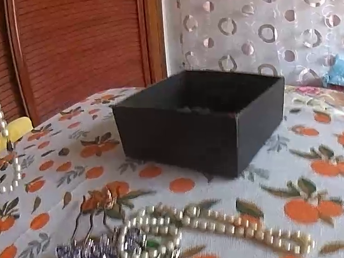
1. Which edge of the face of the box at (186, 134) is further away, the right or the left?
the left edge
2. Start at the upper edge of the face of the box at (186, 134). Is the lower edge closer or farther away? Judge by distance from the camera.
farther away
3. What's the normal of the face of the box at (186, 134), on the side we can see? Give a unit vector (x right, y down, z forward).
[-0.56, 0.43, -0.71]
